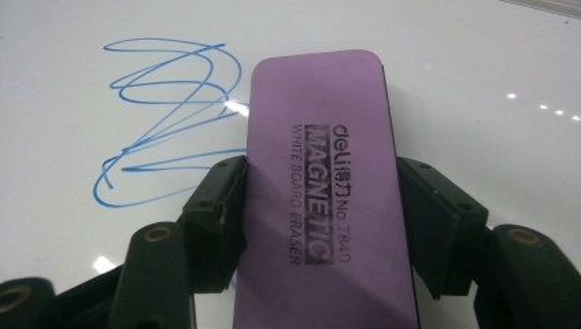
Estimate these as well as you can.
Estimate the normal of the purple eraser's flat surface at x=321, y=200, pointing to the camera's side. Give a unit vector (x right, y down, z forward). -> [-0.13, -0.34, -0.93]
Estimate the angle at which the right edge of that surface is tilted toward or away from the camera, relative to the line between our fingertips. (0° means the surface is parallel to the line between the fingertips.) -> 8° toward
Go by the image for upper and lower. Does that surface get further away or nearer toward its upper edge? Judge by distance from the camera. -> further away
